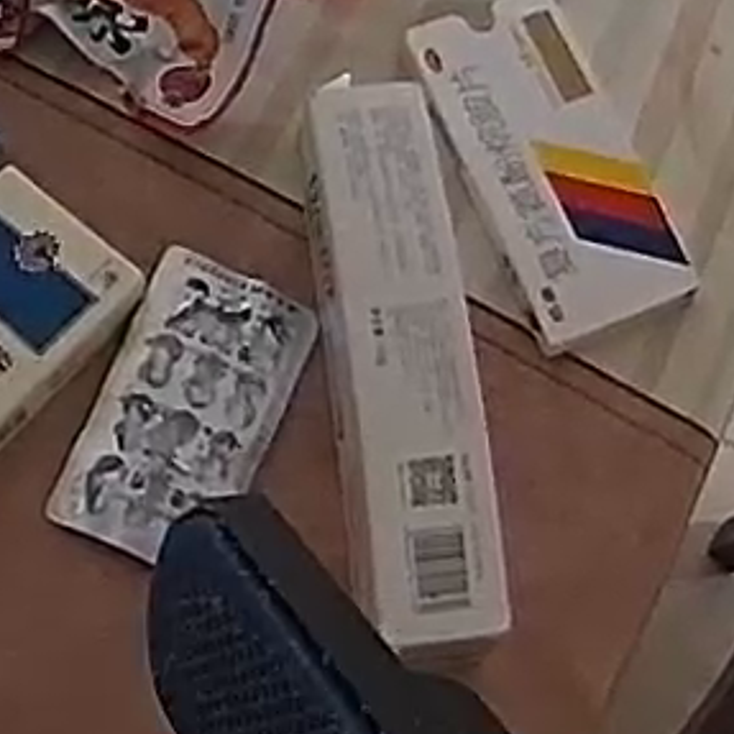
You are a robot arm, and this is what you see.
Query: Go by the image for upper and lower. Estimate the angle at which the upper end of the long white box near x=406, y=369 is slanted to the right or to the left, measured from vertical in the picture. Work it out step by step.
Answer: Ends: upper x=361, y=75; lower x=430, y=665
Result: 7° left
